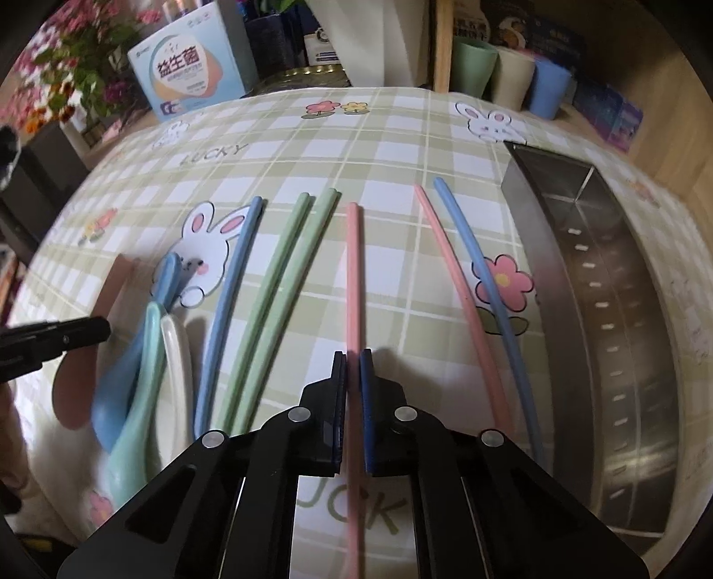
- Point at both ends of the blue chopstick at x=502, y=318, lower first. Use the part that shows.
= x=539, y=467 and x=436, y=177
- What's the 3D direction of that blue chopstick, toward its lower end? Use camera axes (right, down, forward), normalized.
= x=0.16, y=0.86, z=-0.48
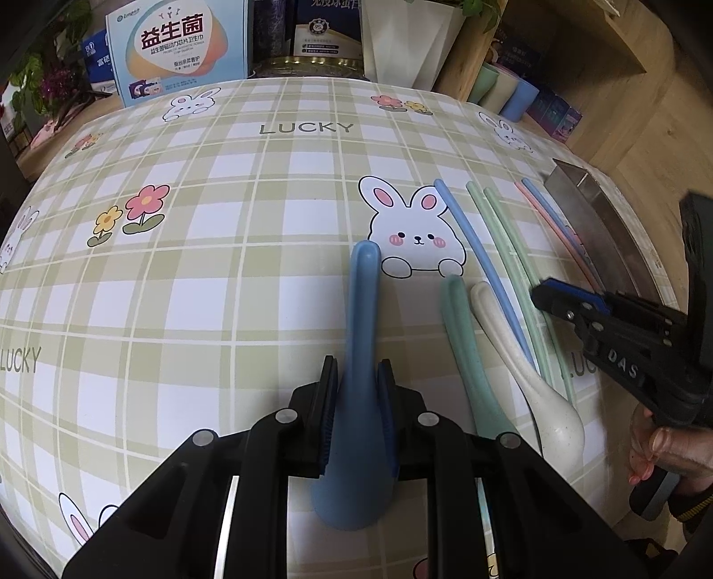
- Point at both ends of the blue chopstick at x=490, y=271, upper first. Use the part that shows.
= x=436, y=179 and x=532, y=369
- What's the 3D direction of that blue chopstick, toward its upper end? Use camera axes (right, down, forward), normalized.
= x=-0.28, y=-0.87, z=0.41
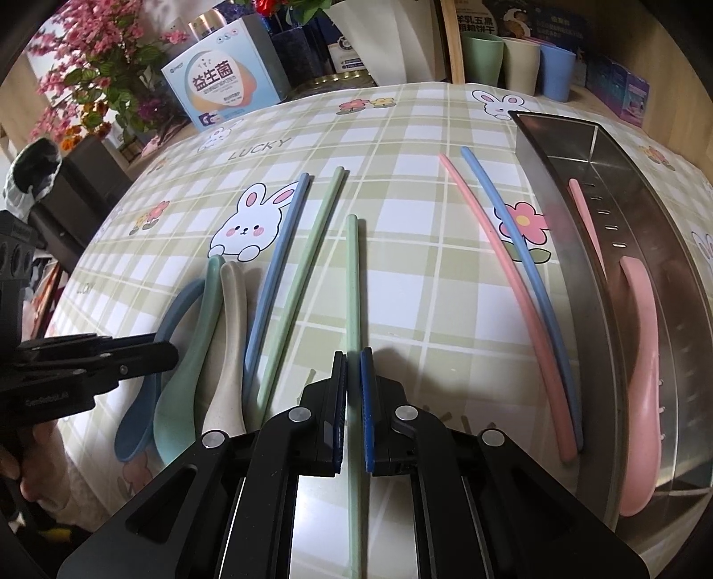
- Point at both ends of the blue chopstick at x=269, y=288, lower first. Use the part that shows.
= x=242, y=406 and x=307, y=173
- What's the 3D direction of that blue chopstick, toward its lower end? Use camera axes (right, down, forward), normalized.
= x=-0.10, y=0.86, z=-0.50
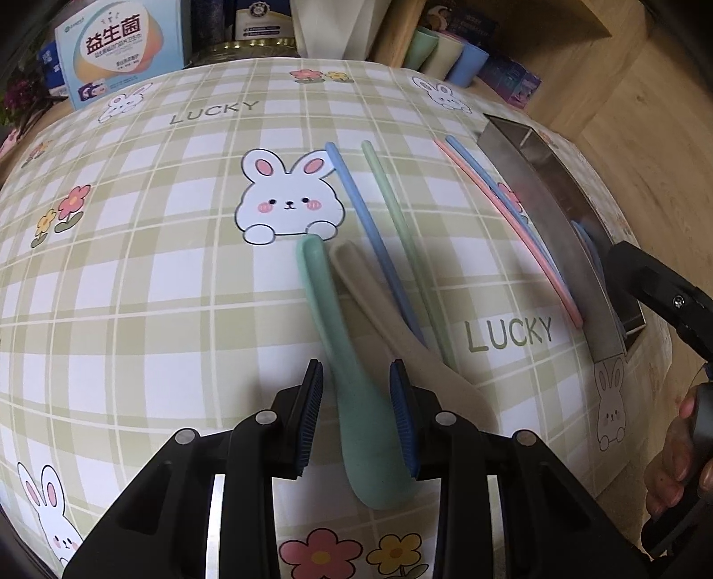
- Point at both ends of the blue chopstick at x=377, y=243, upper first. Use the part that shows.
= x=328, y=142 and x=421, y=347
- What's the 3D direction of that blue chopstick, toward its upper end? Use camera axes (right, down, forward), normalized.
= x=-0.34, y=-0.89, z=0.31
